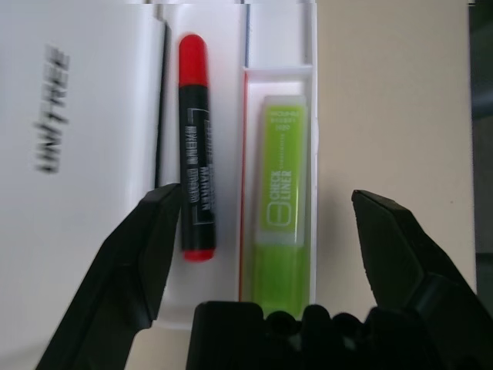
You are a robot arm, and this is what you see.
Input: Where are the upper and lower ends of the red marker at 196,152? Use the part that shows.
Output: 192,34 and 200,261
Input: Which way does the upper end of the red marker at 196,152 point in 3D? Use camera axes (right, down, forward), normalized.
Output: (-0.05, -0.99, 0.12)
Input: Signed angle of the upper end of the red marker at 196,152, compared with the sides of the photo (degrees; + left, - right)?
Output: 2
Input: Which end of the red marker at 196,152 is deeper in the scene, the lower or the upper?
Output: Upper.
